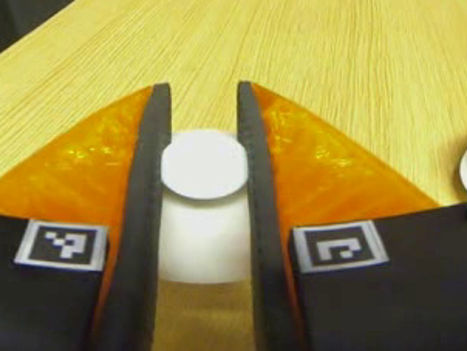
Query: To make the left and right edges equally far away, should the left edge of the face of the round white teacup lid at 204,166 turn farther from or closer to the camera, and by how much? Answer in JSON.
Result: {"turn": "farther", "degrees": 1}
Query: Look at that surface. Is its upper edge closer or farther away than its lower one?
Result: farther away
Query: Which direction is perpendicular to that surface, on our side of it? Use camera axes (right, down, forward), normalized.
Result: x=0.04, y=-0.65, z=-0.76
